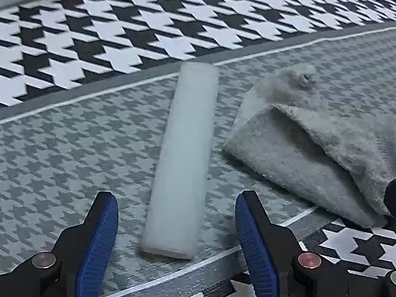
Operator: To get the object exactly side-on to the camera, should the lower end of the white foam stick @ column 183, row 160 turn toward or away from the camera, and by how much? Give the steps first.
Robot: Ends: lower column 166, row 257; upper column 199, row 62
Axis, upper to lower (right, down, forward): x=-0.12, y=0.82, z=-0.56
Result: Turn it 35 degrees away from the camera
